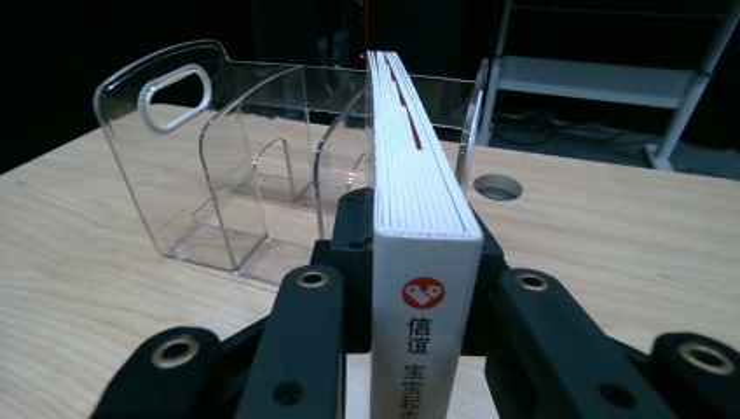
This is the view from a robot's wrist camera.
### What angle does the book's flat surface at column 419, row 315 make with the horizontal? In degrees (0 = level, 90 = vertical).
80°

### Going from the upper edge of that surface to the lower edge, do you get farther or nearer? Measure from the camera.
Farther

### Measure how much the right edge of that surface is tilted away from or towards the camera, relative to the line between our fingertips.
0°

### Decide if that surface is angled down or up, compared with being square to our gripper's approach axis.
Down

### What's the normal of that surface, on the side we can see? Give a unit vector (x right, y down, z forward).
[0.00, 0.47, -0.88]

